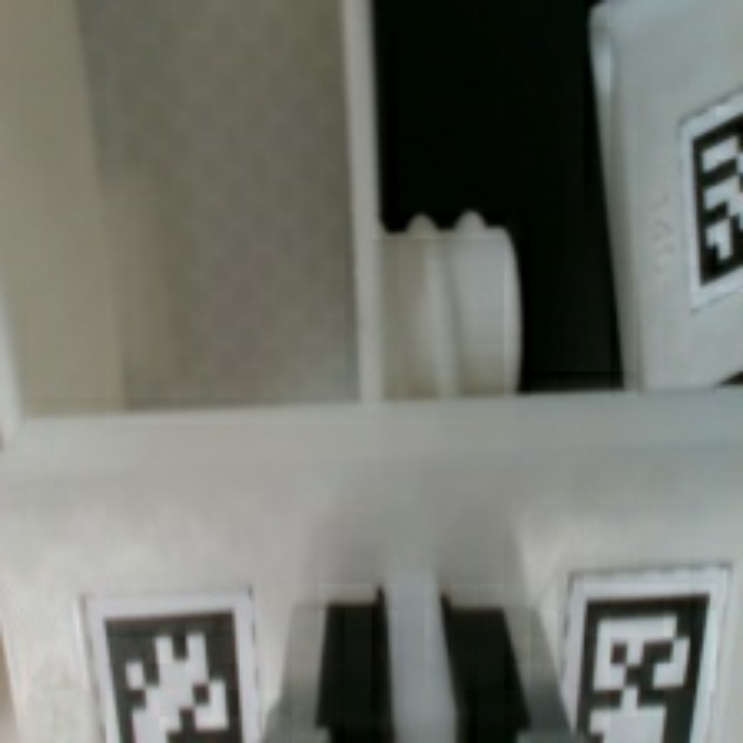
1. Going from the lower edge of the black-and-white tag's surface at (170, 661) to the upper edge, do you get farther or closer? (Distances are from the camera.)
closer
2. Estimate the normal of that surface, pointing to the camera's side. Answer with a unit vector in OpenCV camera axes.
[0.04, 0.33, -0.94]
